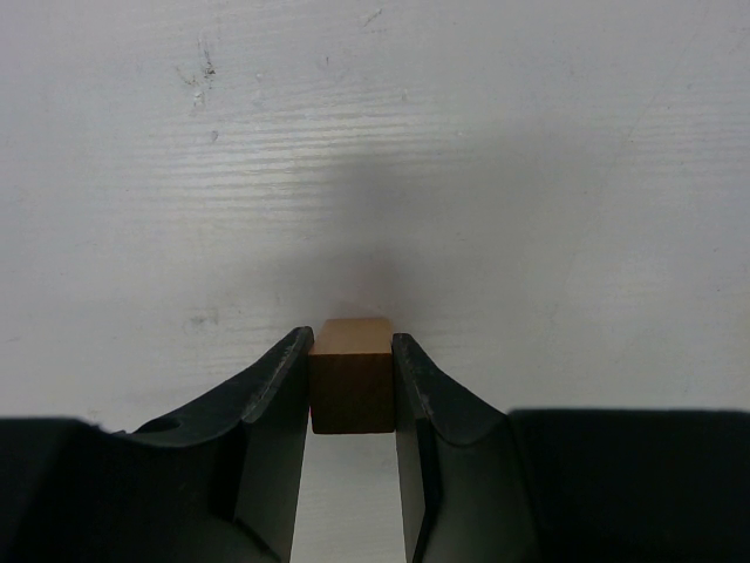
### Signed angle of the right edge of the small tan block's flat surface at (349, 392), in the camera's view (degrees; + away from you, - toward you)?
-4

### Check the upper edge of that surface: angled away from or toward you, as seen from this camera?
Toward me.

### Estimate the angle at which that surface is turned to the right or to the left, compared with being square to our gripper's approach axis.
2° to the left.

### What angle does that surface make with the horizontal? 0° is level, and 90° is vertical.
5°.

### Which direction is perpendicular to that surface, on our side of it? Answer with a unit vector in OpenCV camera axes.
(-0.02, 0.13, -0.99)

